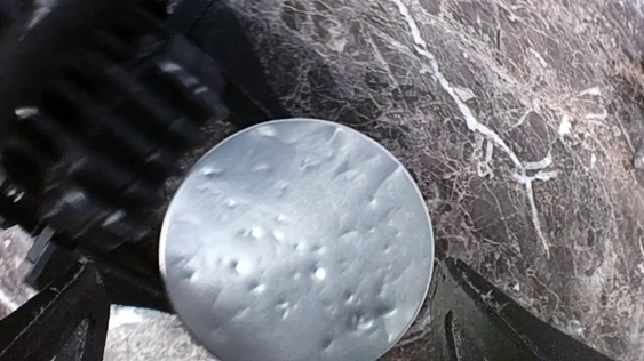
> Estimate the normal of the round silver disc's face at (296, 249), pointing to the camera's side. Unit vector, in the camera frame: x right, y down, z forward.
x=0.10, y=-0.21, z=-0.97
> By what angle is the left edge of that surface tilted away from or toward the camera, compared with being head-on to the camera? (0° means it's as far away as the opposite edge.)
toward by 2 deg
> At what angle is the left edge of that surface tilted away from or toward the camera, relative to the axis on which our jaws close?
away by 1 deg
